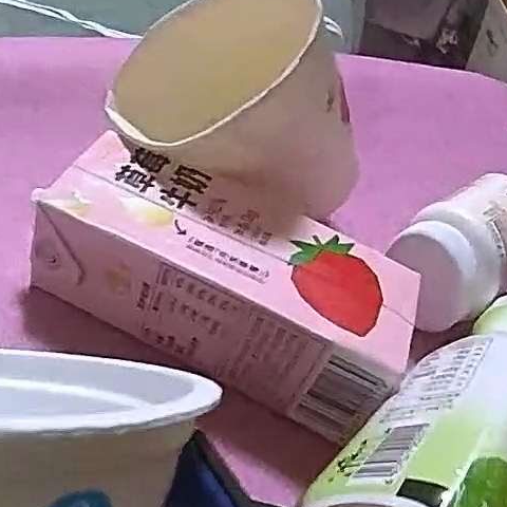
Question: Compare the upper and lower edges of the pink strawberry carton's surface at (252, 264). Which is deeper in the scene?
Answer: upper

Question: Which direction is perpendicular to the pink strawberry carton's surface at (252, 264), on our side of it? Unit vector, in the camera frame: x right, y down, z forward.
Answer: (0.29, -0.69, -0.66)

